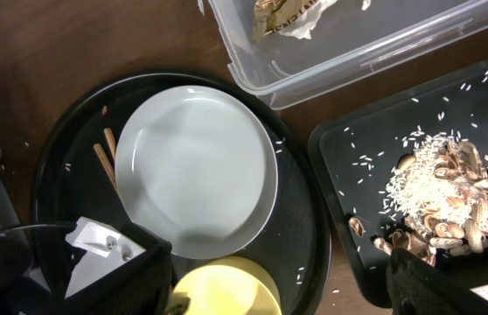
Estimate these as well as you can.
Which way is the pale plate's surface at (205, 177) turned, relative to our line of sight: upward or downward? Downward
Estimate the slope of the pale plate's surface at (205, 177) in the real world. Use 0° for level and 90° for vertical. 2°
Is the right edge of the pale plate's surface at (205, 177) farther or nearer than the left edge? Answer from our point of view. Nearer
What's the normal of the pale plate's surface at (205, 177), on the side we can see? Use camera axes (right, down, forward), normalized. x=-0.29, y=0.11, z=-0.95
